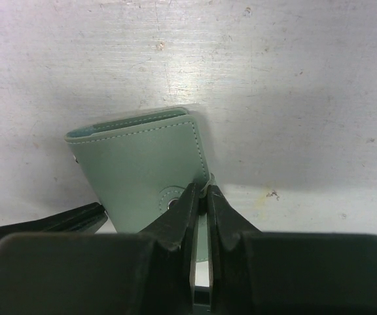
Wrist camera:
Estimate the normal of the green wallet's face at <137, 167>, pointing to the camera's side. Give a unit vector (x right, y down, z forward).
[-0.18, 0.47, -0.87]
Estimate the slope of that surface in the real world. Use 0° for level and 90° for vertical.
4 degrees.
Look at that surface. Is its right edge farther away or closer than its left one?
Closer.
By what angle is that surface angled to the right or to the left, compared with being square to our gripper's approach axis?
To the left by 7 degrees.
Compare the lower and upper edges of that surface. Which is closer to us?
The upper edge.
